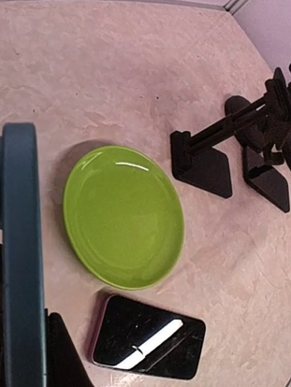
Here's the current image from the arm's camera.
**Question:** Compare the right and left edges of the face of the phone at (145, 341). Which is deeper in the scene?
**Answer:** Right.

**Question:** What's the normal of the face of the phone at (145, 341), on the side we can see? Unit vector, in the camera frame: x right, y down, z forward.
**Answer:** x=0.62, y=-0.29, z=-0.73

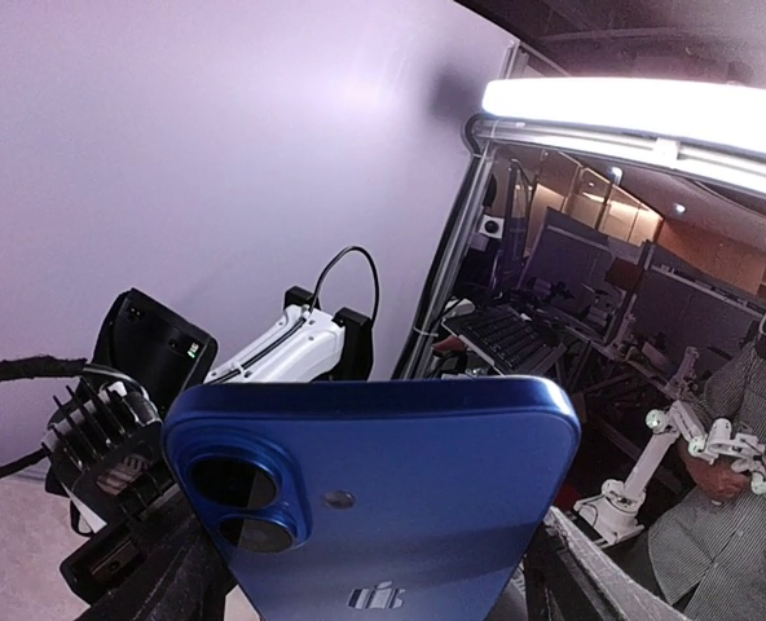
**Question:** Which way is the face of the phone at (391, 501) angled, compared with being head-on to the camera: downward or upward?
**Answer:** Down.

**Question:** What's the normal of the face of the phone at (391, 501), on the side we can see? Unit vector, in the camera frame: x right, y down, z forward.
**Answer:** x=0.06, y=0.50, z=-0.86

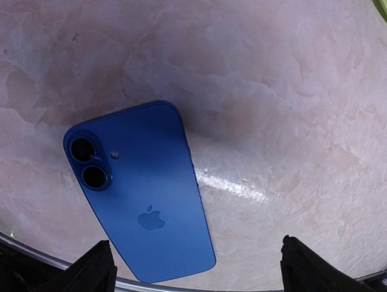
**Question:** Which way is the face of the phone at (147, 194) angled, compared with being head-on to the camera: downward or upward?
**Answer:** Down.

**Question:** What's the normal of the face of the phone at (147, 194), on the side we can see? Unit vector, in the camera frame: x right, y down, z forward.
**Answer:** x=0.18, y=0.37, z=-0.91

